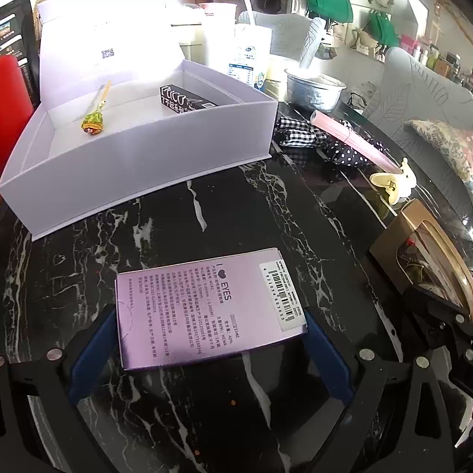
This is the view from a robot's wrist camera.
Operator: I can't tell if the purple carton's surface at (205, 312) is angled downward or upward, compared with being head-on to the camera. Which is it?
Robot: Upward
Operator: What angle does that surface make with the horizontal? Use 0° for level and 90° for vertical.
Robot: 2 degrees
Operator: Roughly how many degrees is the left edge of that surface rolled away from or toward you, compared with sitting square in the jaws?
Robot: 0 degrees
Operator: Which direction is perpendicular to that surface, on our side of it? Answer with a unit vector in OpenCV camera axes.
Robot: x=0.12, y=-0.54, z=-0.83
